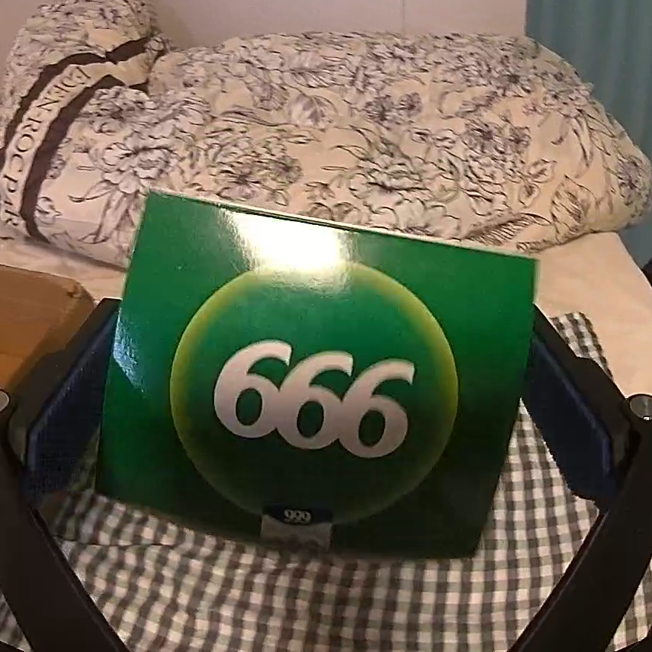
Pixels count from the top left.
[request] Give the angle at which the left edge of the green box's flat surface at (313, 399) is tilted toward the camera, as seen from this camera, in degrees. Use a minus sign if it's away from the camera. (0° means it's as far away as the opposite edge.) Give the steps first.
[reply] Normal (right, down, forward): [-0.01, 0.02, -1.00]
Result: -2
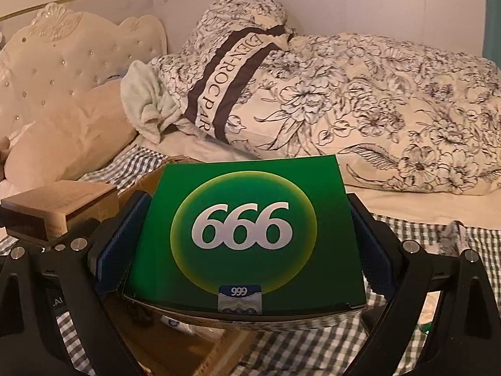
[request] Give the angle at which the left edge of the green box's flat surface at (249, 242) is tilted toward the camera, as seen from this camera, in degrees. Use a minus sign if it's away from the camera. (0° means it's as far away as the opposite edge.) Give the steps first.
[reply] Normal (right, down, forward): [-0.12, -0.57, -0.81]
Result: -8
